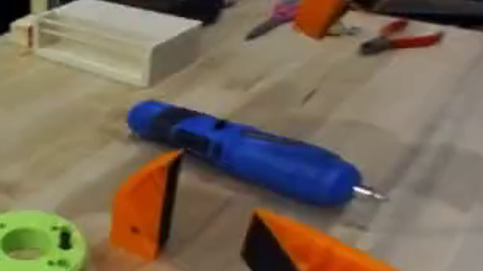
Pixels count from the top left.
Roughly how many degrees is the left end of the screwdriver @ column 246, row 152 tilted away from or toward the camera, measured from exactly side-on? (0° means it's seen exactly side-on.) Away from the camera by 22 degrees
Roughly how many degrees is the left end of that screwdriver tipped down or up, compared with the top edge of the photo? Up by 20 degrees
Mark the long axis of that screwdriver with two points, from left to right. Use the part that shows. column 130, row 110 and column 383, row 202
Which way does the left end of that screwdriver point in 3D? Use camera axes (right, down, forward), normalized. [-0.86, -0.34, 0.37]
